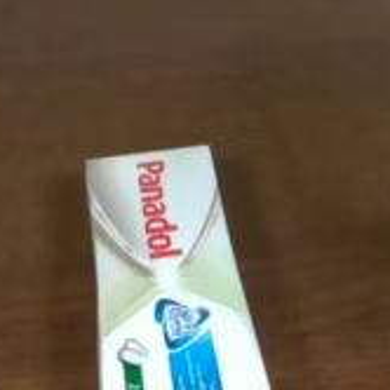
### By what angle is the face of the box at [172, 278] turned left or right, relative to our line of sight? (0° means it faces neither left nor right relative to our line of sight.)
5 degrees left.

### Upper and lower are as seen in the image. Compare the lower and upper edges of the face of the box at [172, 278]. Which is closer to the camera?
The lower edge.

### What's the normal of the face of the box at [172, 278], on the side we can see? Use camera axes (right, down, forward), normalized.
[-0.05, -0.66, -0.75]

